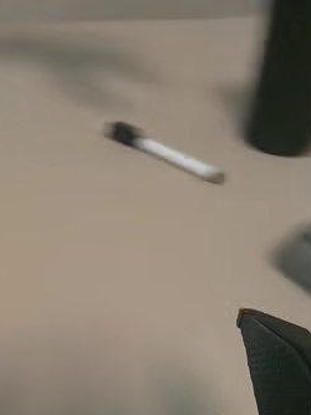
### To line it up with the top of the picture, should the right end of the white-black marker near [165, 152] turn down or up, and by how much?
Turn it 25° up

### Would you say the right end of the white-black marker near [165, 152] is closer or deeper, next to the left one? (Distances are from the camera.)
Closer

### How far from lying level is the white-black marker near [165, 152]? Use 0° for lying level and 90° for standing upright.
2°

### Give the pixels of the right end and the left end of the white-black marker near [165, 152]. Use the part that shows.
[224, 180] and [107, 126]

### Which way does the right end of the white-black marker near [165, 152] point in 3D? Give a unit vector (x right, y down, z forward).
[0.79, 0.44, -0.43]

